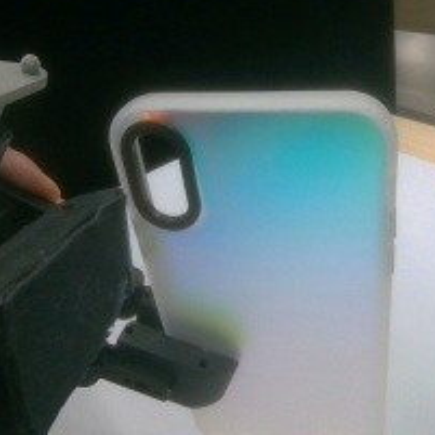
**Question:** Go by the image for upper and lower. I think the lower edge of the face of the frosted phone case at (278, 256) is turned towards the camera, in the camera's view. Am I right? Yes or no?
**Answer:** no

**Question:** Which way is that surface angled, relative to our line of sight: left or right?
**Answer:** left

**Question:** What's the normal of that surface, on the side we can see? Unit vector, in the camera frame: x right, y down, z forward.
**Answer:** [-0.23, 0.57, -0.79]

